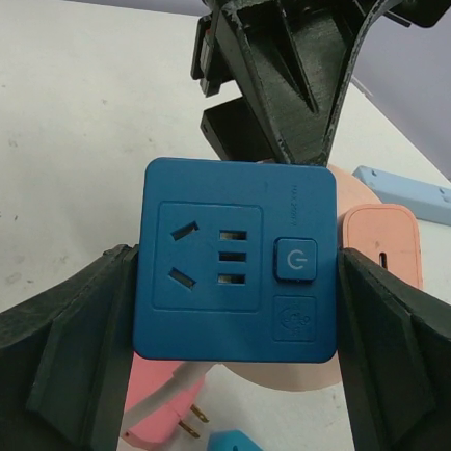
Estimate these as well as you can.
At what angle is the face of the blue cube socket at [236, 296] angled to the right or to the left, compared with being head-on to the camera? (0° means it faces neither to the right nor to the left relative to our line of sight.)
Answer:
right by 4 degrees
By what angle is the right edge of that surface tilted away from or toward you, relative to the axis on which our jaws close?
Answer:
away by 5 degrees
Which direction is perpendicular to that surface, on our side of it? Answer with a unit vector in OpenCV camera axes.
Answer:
x=0.05, y=-0.07, z=-1.00
